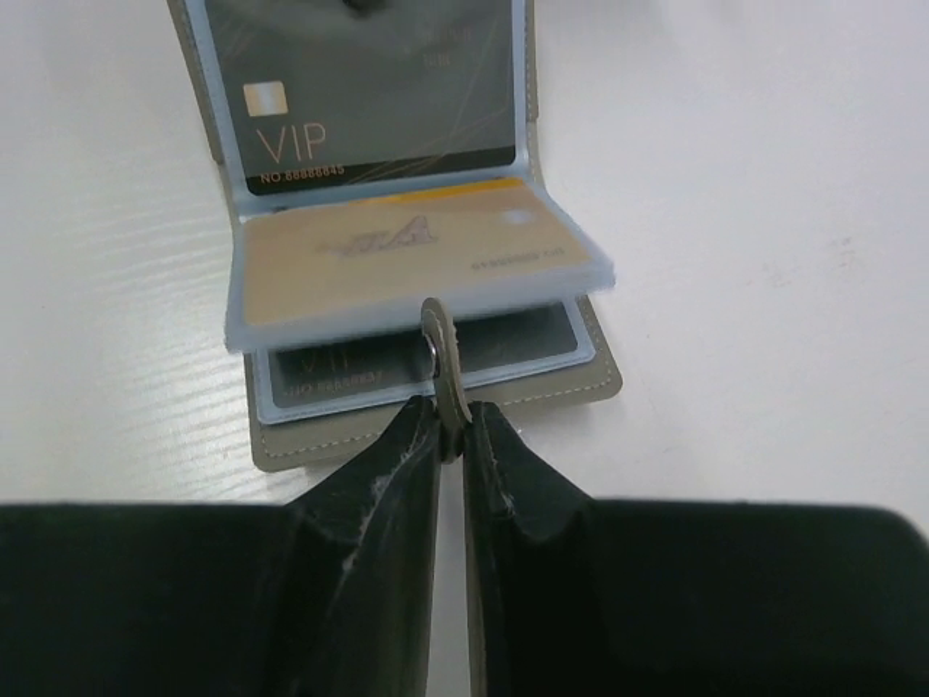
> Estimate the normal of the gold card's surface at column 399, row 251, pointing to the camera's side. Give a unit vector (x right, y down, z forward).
[-0.03, -0.74, -0.67]
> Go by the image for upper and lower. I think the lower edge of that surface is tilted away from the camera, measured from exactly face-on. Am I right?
nope
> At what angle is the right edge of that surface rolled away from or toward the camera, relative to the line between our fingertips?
toward by 2°
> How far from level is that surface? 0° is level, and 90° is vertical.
36°
